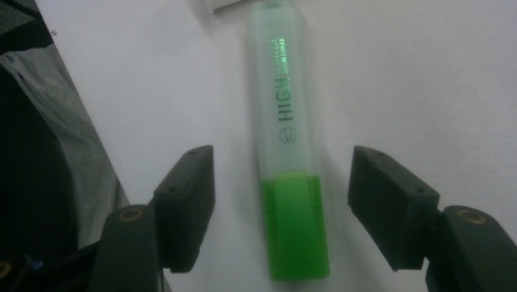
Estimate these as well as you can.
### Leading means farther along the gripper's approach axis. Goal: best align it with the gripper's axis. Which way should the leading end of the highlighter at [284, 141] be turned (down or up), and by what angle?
Turn it 63 degrees down.

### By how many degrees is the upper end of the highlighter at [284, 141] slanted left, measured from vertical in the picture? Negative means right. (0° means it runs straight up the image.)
6

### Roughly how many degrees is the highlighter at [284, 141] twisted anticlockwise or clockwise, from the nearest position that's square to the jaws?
6 degrees anticlockwise.

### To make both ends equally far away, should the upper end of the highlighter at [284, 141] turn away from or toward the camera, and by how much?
Turn it 12 degrees toward the camera.

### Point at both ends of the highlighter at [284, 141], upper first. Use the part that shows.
[268, 0] and [300, 281]

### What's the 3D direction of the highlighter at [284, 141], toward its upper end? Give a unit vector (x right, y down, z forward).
x=-0.10, y=-0.98, z=0.15

